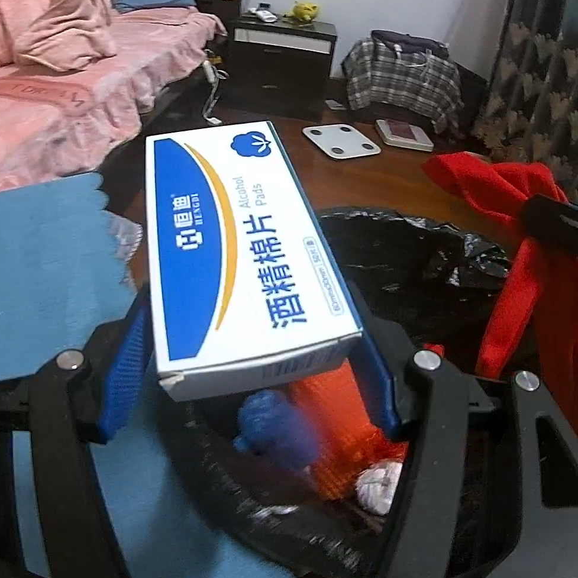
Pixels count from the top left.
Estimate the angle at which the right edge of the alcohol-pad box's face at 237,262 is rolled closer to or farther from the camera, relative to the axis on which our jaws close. 0 deg.
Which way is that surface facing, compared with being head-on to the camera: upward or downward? Upward.
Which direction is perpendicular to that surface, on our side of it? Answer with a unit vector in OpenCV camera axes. (0.10, -0.49, -0.87)
